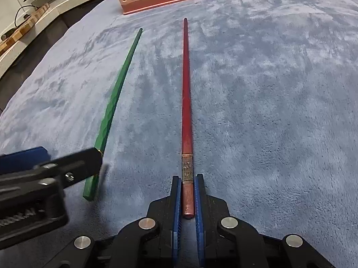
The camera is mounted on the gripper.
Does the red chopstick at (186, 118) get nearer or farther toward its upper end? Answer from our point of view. Farther.
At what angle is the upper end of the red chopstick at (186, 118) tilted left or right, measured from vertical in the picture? 1° left.
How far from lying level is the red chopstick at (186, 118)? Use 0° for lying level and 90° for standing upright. 1°.
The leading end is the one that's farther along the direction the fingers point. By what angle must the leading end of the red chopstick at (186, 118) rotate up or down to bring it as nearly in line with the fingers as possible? Turn it 38° down.
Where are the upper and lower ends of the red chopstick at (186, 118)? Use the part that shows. (185, 18) and (188, 218)
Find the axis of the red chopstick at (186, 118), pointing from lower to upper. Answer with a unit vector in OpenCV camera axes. [0.01, -0.81, 0.59]
